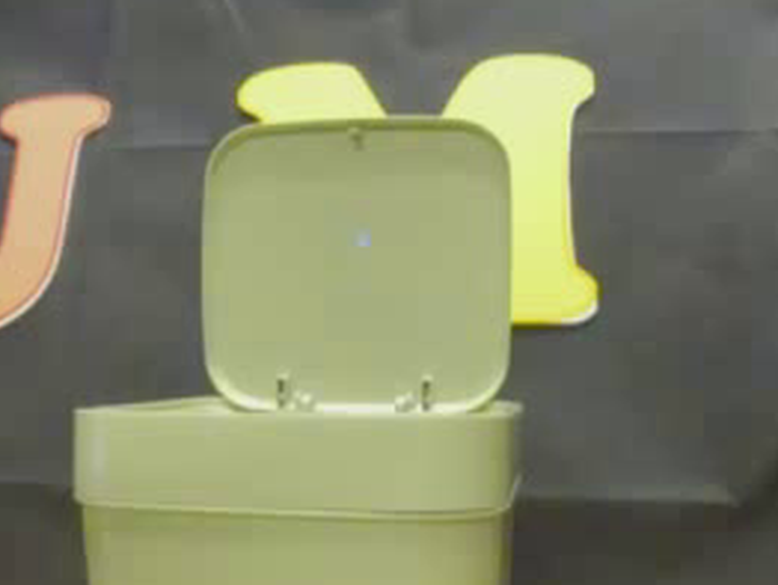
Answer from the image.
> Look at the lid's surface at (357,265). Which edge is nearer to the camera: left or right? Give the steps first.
Normal (right, down, forward): [-0.13, 0.01, -0.99]
Result: Right
